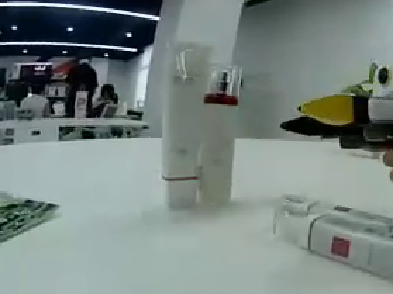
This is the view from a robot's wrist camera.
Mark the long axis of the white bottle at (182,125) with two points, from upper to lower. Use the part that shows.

(191,43) and (180,207)

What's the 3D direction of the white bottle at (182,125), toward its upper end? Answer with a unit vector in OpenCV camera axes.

[0.04, -1.00, -0.09]

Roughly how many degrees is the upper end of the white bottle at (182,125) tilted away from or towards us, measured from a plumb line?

Away from us by 2 deg

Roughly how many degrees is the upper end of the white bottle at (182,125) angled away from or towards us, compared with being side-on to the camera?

Towards us by 1 deg

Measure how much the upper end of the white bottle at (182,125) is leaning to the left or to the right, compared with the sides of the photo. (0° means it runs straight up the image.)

To the right by 4 deg

